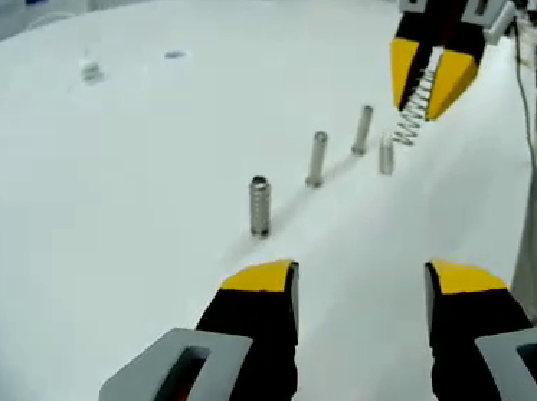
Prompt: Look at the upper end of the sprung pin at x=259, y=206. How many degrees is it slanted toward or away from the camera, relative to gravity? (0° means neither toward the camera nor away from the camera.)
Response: 0 degrees

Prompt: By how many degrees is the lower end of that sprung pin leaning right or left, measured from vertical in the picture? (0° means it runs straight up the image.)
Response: 0 degrees

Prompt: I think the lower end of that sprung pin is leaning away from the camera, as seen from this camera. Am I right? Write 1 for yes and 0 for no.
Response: 1

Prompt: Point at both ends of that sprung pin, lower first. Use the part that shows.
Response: x=260, y=236 and x=260, y=175

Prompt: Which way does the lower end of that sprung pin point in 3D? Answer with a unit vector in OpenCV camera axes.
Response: x=-0.03, y=0.69, z=0.73

